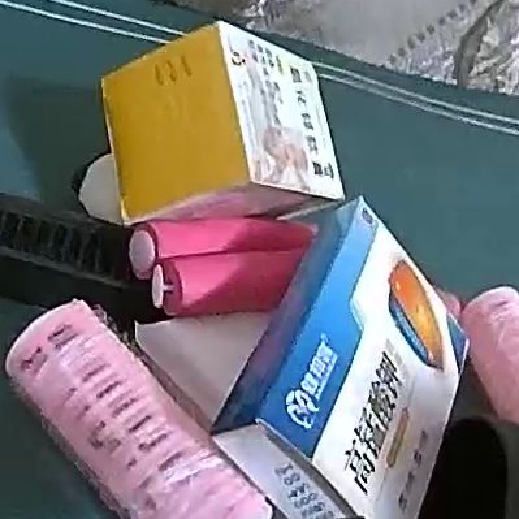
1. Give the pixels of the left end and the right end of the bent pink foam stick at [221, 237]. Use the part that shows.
[128, 242] and [313, 232]
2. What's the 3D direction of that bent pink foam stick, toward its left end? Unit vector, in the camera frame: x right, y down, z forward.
(-0.82, 0.06, -0.57)
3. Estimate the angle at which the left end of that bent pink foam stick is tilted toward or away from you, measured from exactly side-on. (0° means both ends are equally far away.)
33 degrees toward me.
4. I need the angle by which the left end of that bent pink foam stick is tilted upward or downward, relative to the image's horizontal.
3 degrees downward.
